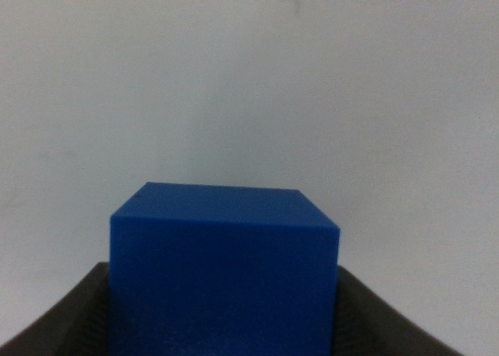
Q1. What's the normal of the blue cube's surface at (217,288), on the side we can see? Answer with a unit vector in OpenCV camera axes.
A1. [0.12, 0.11, -0.99]

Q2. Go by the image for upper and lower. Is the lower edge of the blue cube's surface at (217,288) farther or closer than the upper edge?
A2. farther

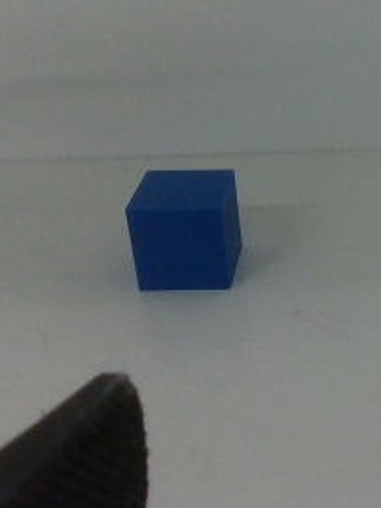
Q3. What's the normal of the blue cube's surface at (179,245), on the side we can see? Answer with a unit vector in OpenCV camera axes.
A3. [-0.18, 0.51, -0.84]

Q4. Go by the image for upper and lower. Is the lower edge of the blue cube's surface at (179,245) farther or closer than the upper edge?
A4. farther

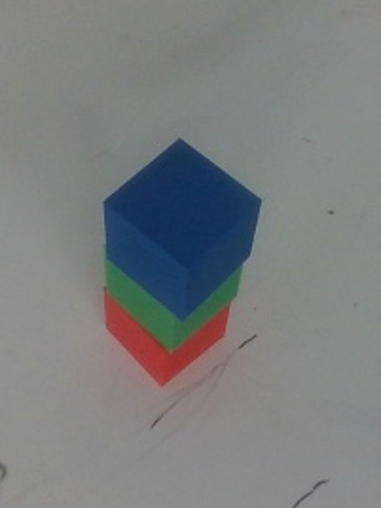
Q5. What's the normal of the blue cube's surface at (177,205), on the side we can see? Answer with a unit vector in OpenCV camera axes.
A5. [0.04, -0.50, -0.87]

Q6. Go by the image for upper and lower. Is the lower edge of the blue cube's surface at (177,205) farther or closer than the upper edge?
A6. closer

